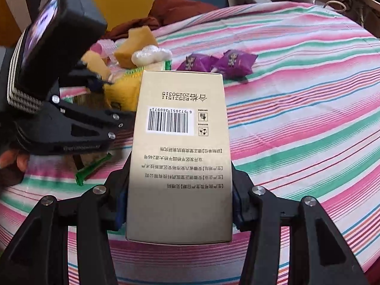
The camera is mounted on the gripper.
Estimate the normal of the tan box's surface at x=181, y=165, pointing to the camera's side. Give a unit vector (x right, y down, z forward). x=0.06, y=-0.23, z=-0.97
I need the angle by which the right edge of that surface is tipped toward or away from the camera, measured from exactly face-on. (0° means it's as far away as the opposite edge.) 1° away
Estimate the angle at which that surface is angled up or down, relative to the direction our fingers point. 40° up
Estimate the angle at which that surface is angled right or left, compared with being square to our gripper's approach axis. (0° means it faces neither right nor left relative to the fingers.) 0°
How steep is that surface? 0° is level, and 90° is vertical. 24°
